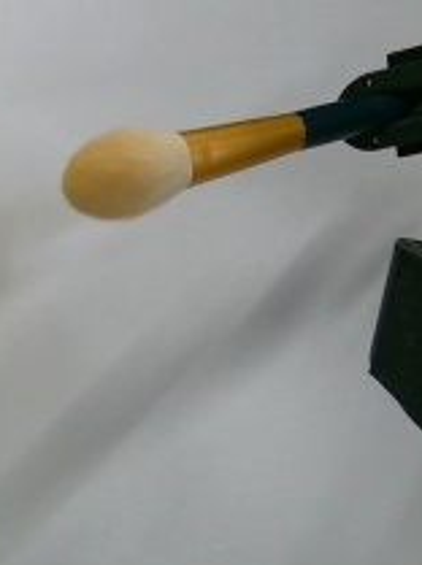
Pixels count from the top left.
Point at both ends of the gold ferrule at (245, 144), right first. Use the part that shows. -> (305, 128) and (188, 160)
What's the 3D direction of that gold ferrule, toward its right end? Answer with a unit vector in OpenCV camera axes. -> [0.73, -0.30, 0.61]
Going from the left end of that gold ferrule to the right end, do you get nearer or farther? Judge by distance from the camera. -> farther
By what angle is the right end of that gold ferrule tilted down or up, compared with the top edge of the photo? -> up by 15 deg
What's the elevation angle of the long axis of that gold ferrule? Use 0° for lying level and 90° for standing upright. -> 7 deg
